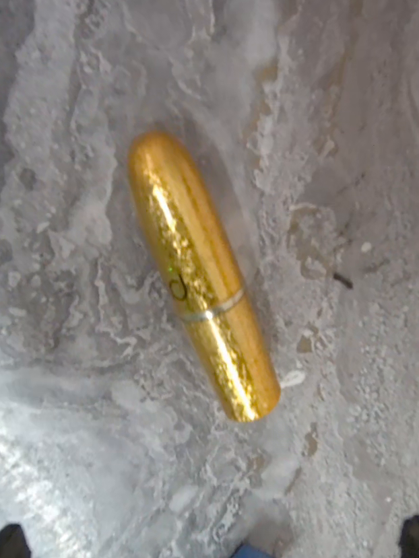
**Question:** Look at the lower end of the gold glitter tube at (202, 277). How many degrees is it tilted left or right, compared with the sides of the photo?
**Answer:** 21° right

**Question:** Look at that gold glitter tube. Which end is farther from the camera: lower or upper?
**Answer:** lower

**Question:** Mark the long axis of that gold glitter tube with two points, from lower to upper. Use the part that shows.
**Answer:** (256, 419) and (147, 133)

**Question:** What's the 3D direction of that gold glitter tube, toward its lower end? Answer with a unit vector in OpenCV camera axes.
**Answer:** x=0.36, y=0.89, z=0.28

